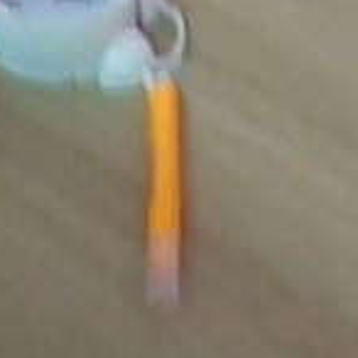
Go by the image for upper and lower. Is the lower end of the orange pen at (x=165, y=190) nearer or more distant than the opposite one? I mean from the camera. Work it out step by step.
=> Ends: lower (x=163, y=302); upper (x=165, y=79)
Axis, upper to lower (right, down, forward): x=-0.01, y=0.78, z=-0.62
Result: nearer
